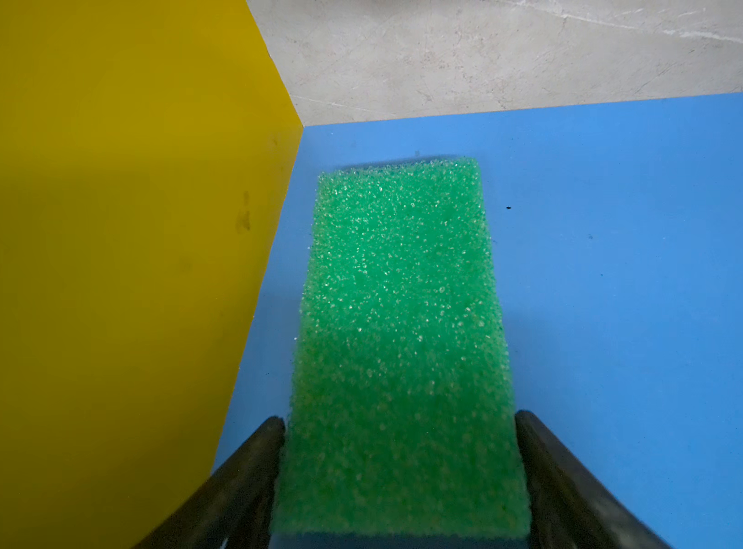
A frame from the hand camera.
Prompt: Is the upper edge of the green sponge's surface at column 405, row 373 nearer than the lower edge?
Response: No

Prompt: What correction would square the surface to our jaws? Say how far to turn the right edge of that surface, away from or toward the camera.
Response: Turn it away from the camera by 5 deg

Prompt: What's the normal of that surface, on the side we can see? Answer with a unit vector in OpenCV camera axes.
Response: [-0.16, -0.44, -0.88]

